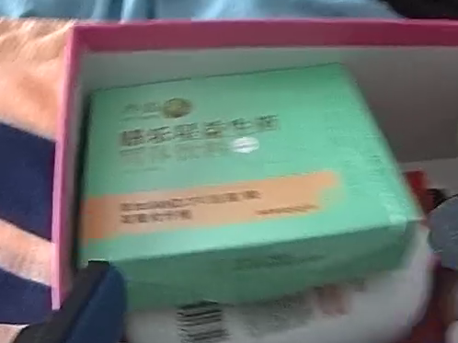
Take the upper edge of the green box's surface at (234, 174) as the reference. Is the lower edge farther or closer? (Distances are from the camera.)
Closer
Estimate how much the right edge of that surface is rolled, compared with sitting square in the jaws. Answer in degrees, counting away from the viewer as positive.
2
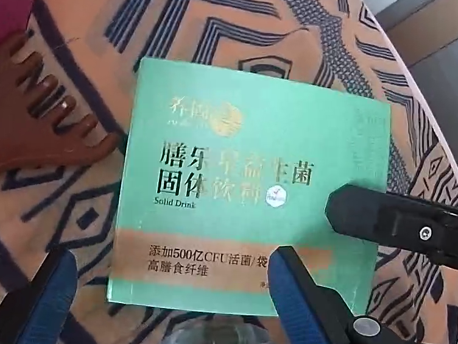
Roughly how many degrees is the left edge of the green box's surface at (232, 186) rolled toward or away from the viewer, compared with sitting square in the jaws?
Toward the viewer by 4 deg
